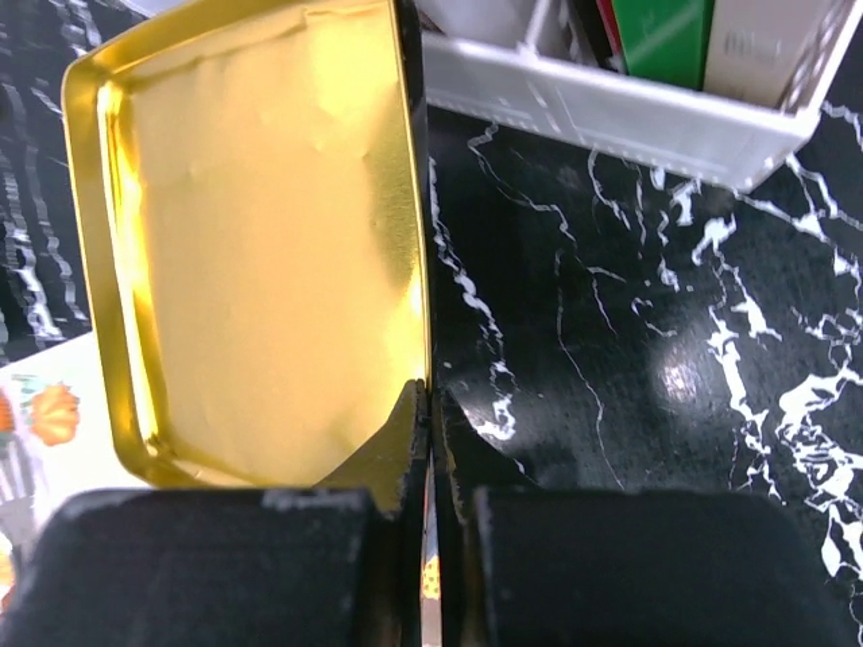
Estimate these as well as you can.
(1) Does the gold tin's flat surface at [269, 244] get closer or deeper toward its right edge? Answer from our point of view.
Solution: Closer.
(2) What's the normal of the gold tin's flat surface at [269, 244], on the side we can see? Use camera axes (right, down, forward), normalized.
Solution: (-0.50, 0.14, -0.86)
